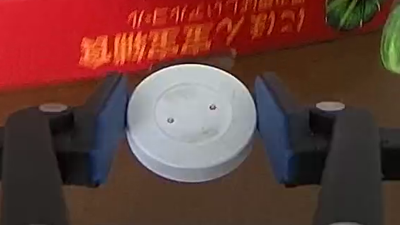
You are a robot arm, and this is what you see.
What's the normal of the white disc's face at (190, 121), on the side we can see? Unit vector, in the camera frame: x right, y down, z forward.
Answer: x=0.00, y=-0.56, z=-0.83
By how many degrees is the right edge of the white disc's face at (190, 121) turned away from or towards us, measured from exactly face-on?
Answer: 1° towards.
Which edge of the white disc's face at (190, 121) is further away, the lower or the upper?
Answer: Upper.
